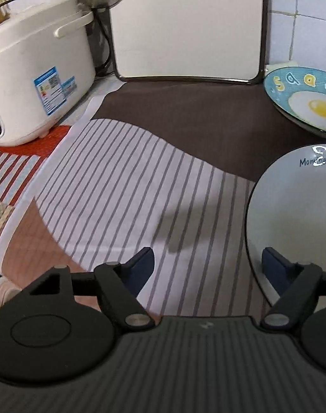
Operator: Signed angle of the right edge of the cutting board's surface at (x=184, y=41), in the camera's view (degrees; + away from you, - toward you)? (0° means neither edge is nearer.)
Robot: -18
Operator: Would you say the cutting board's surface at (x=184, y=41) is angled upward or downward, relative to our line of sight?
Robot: Downward
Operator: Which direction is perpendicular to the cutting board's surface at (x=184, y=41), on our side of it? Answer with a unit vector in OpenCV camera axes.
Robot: x=-0.34, y=0.73, z=-0.59
